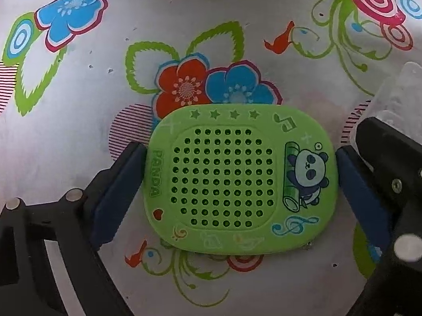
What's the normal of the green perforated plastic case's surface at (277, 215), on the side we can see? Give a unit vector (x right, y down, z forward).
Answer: x=-0.14, y=-0.17, z=-0.98
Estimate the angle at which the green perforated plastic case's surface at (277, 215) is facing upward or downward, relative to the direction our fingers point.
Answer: Up by 44 degrees
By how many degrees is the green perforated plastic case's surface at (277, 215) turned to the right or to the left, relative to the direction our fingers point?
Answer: Left by 4 degrees
